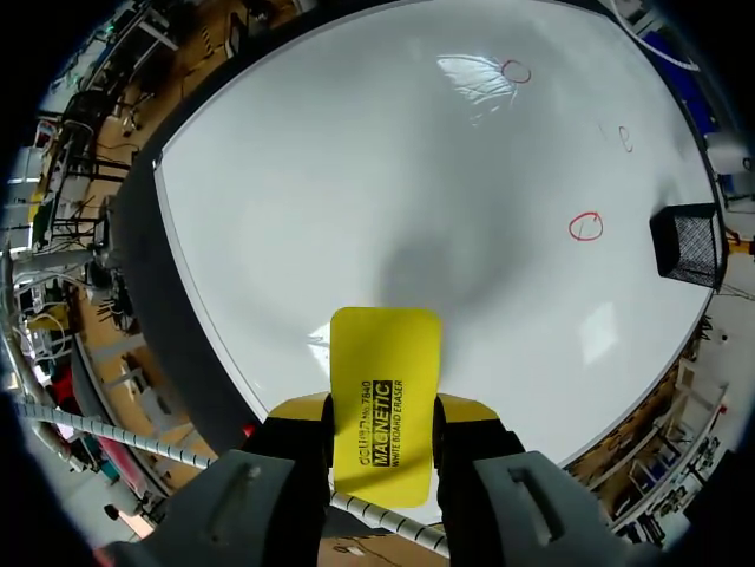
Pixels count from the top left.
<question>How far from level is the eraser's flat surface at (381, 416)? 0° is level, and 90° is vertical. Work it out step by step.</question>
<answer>Normal (right, down, forward): x=0.00, y=-0.15, z=-0.99
Up: x=-0.10, y=0.12, z=-0.99
Result: 16 degrees</answer>
